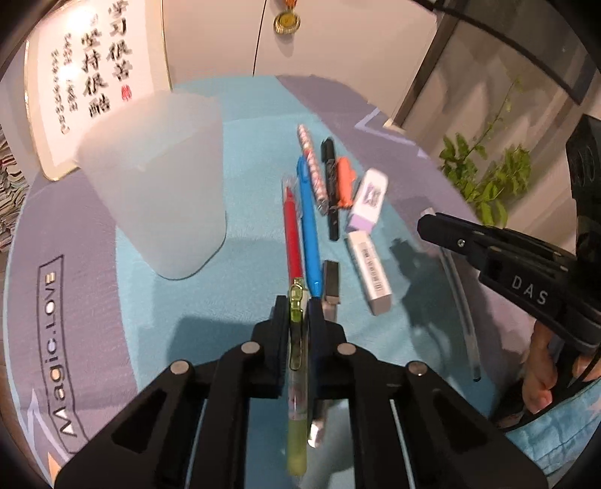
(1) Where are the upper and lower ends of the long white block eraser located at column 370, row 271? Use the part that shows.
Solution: column 354, row 229 and column 385, row 313
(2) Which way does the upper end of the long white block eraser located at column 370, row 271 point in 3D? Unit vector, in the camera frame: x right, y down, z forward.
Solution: (-0.23, -0.86, 0.45)
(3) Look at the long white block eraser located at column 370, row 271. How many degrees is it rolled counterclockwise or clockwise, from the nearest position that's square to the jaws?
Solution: 18° CCW
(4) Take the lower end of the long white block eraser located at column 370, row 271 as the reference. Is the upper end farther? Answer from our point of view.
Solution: yes
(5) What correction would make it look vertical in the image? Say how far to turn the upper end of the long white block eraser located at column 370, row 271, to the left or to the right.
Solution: turn it 20° right
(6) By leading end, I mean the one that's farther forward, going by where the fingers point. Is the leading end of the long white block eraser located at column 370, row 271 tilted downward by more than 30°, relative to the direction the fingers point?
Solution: no
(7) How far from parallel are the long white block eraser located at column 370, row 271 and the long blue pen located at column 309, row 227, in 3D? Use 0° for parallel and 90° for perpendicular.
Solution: 11°
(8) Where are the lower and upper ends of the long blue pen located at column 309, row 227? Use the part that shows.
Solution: column 315, row 299 and column 302, row 156
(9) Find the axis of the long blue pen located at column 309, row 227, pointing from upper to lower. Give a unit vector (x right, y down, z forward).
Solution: (0.05, 0.86, -0.50)
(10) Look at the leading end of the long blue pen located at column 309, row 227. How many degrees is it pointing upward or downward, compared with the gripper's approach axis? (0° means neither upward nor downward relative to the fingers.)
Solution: 45° up
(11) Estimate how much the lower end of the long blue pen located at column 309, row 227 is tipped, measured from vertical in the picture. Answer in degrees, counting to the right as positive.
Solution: 5
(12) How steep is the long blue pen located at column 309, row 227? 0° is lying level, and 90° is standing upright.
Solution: 1°
